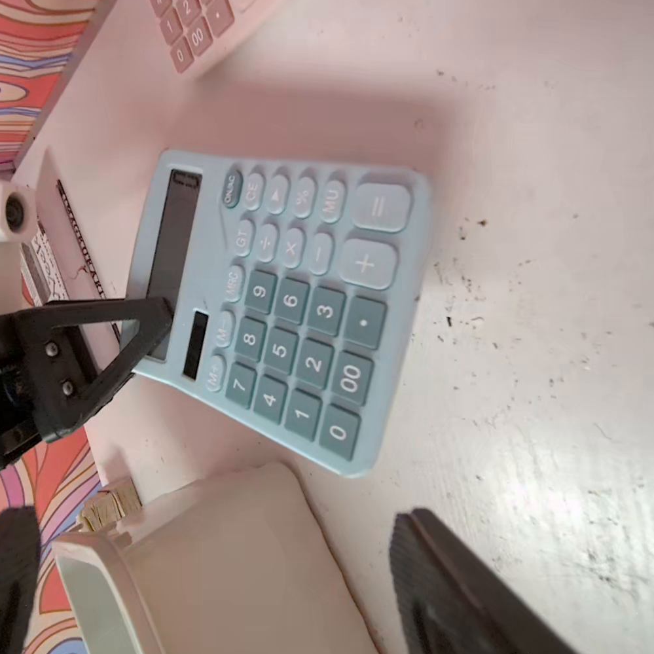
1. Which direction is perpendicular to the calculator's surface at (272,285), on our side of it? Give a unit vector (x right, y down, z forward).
(-0.39, 0.02, -0.92)
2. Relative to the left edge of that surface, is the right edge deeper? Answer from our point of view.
no
